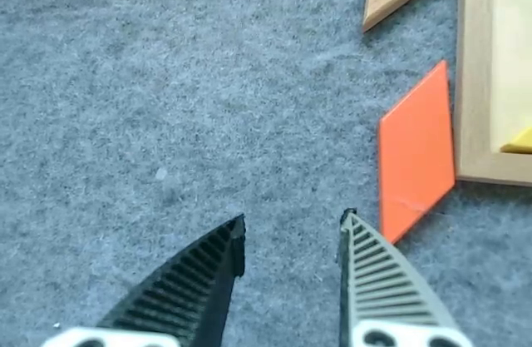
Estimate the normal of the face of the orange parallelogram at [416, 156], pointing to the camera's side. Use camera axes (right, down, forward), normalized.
(-0.18, -0.20, -0.96)
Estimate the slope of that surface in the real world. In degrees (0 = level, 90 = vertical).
1 degree
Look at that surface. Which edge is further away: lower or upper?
The upper edge
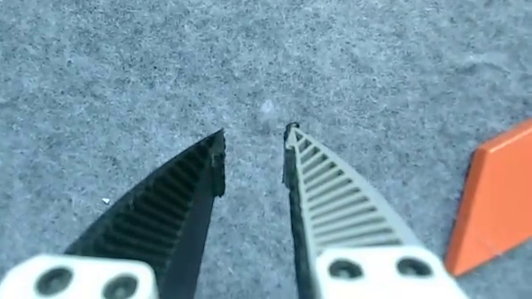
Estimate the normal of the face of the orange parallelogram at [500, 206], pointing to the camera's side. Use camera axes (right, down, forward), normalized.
(-0.05, 0.05, -1.00)
